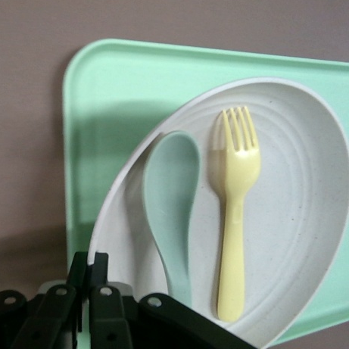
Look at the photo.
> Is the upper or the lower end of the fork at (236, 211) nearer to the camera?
the upper end
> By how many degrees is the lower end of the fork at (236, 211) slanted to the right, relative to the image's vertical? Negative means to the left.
-4
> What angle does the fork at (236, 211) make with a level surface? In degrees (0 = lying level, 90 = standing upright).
6 degrees
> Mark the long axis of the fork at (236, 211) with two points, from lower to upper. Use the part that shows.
(228, 322) and (243, 107)
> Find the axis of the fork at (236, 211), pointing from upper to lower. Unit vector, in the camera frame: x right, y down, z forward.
x=-0.01, y=0.96, z=0.27
